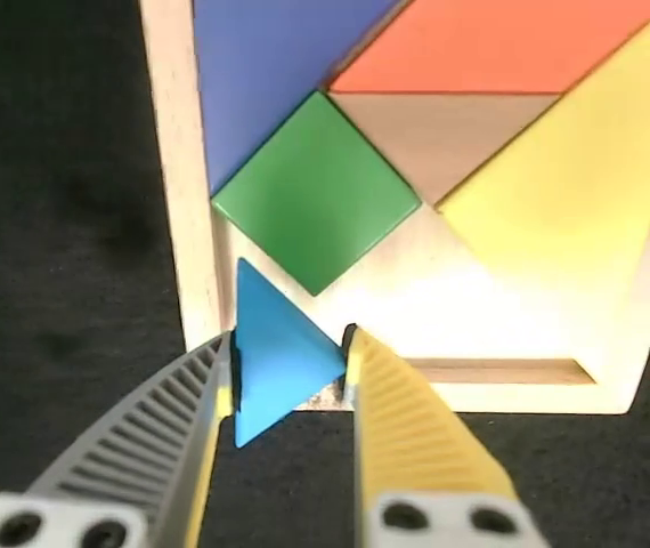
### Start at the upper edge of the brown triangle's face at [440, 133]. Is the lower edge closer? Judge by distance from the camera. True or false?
false

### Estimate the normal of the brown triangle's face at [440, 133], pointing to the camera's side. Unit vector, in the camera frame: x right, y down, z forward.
(0.06, 0.49, -0.87)

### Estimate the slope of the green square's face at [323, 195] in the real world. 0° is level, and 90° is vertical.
1 degree

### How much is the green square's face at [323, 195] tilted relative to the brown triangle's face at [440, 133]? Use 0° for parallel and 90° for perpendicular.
4 degrees

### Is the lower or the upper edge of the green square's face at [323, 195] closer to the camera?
the upper edge

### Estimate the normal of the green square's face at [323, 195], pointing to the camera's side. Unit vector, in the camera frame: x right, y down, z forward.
(0.07, 0.43, -0.90)

